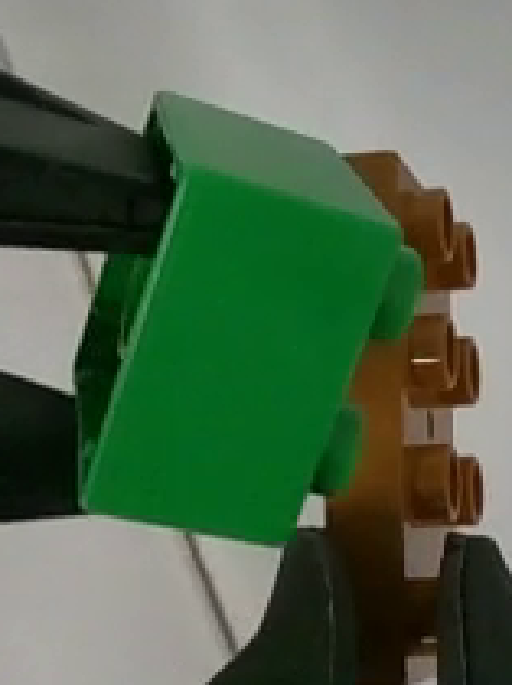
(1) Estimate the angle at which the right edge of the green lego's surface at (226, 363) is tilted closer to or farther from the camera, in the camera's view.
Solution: 7 degrees farther
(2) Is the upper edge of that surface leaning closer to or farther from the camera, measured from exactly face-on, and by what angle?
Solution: 21 degrees closer
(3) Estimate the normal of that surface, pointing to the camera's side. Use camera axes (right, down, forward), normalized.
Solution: (0.13, 0.35, -0.93)
